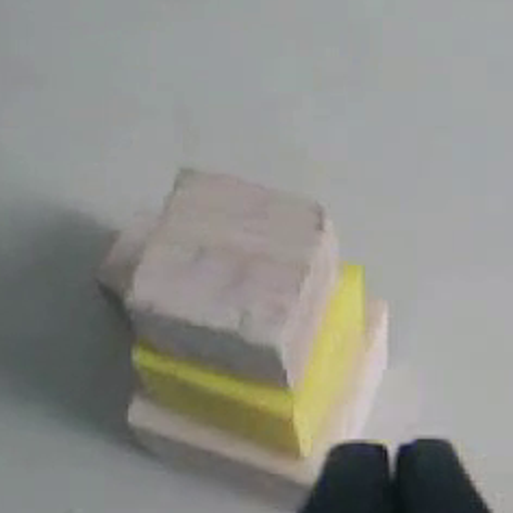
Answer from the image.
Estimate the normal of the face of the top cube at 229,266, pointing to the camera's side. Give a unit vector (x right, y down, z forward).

(-0.16, -0.44, -0.89)

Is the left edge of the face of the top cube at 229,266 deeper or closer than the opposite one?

Deeper.

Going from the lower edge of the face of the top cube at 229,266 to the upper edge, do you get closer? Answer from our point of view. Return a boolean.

False

